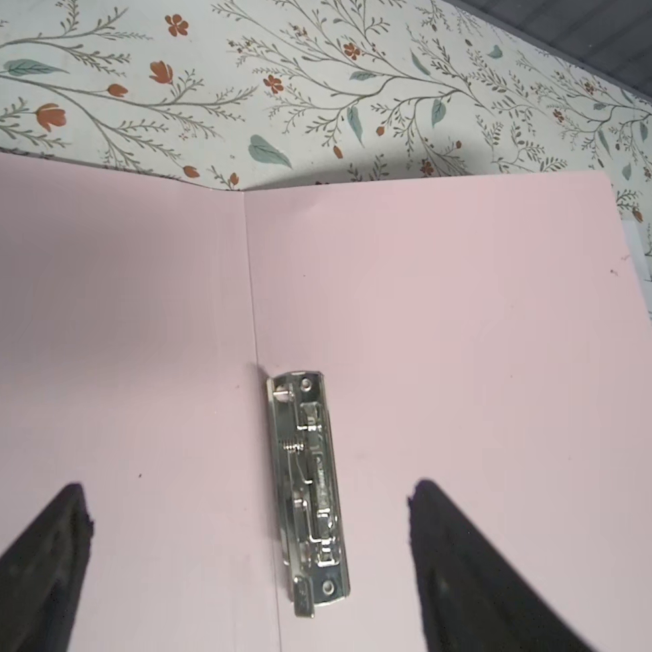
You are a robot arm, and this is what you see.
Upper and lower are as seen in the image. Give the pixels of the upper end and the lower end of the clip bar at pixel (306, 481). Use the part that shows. (292, 371) and (323, 615)
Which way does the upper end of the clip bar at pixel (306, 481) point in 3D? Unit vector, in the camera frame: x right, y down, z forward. [-0.15, -0.98, 0.14]
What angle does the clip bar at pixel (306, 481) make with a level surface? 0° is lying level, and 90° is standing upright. 0 deg
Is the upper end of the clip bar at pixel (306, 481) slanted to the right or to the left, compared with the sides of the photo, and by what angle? 7 deg left
